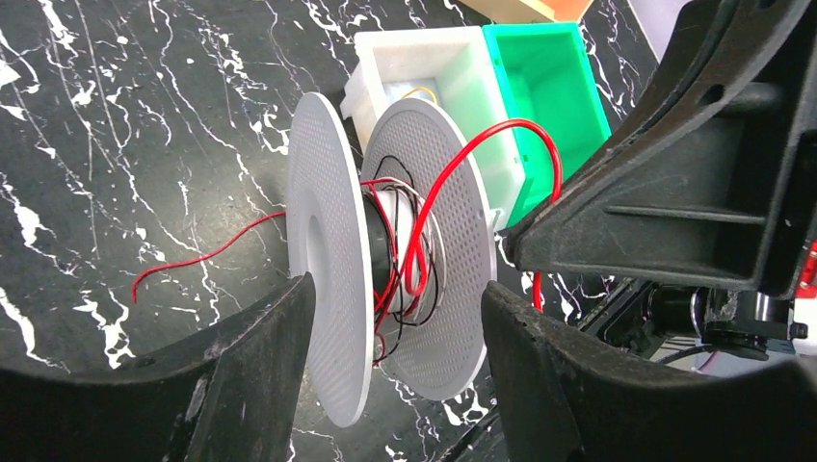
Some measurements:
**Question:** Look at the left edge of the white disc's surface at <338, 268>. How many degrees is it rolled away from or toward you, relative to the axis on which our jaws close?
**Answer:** 63° away

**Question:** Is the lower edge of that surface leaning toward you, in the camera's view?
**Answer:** no

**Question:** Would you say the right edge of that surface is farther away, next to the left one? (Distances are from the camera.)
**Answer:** no

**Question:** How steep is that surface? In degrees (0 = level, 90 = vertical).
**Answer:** 86°

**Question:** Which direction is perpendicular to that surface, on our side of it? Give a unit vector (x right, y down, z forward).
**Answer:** [-0.88, 0.07, -0.47]

